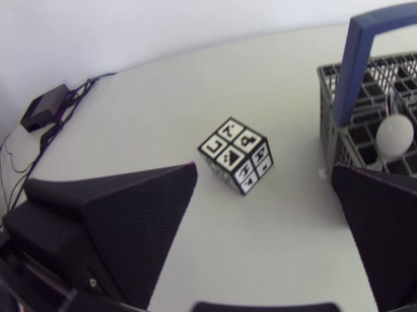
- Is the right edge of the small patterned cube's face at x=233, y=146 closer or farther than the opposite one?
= Closer
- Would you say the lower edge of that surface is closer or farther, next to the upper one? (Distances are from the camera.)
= Closer
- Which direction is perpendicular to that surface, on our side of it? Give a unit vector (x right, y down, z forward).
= (-0.35, -0.52, -0.78)
